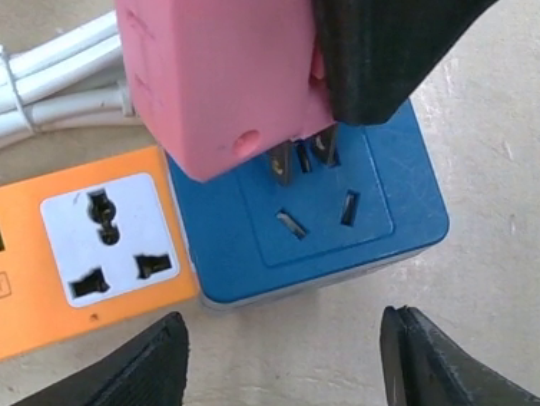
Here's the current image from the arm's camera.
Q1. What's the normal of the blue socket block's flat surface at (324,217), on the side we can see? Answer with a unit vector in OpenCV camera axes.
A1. x=0.11, y=-0.15, z=-0.98

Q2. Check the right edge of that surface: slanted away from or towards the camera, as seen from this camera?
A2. Away

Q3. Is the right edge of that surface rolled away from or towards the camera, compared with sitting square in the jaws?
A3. Away

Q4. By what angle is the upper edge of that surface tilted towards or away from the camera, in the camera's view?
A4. 7 degrees away

